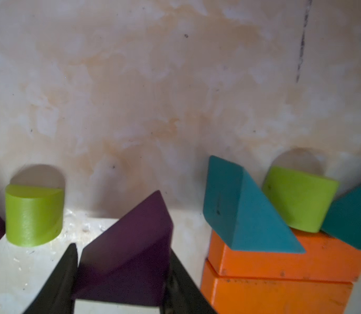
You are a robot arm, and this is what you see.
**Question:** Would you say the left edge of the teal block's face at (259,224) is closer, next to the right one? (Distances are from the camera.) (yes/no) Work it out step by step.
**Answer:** Normal (right, down, forward): (0.39, 0.15, -0.91)
Result: Yes

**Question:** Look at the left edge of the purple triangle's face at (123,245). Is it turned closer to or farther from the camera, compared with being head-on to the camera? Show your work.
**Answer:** Normal (right, down, forward): (-0.44, -0.75, -0.50)
Result: Farther

